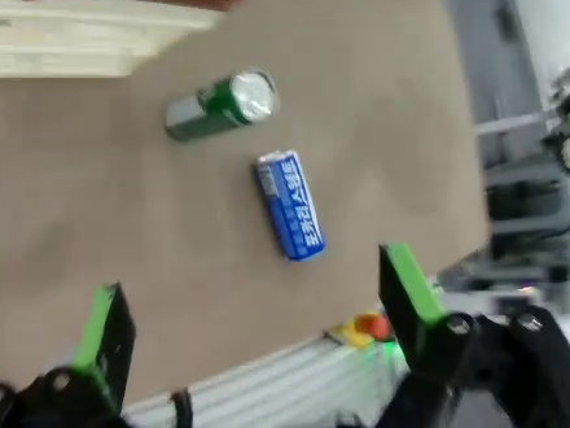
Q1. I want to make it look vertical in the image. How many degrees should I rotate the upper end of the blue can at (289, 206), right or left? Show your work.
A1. Ends: upper (273, 153); lower (306, 259)
Result: Turn it right by 17 degrees

